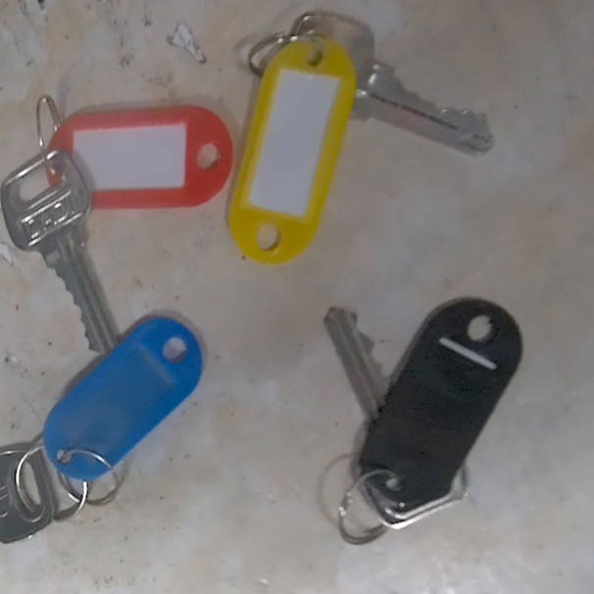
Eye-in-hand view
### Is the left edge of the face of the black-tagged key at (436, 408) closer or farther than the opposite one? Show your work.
Normal (right, down, forward): [0.11, -0.14, -0.98]
Result: Closer.

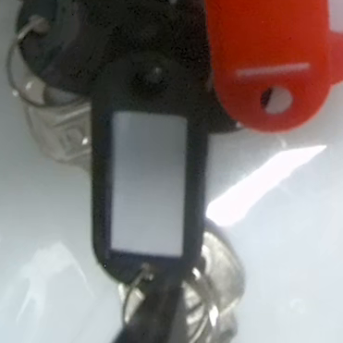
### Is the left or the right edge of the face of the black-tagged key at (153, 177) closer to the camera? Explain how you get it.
Normal (right, down, forward): [-0.13, 0.50, -0.85]
Result: Right.

